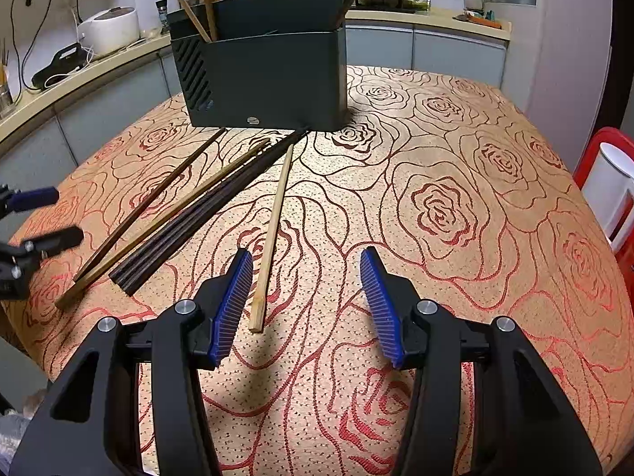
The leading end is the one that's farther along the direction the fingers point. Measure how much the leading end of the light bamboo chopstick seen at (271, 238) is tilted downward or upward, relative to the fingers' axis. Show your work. Ends: upper (291, 144); lower (253, 332)
Axis, lower to upper (right, down, forward): [0.03, -0.75, 0.66]
Fingers: [-0.04, -0.43, 0.90]
Result: 23 degrees up.
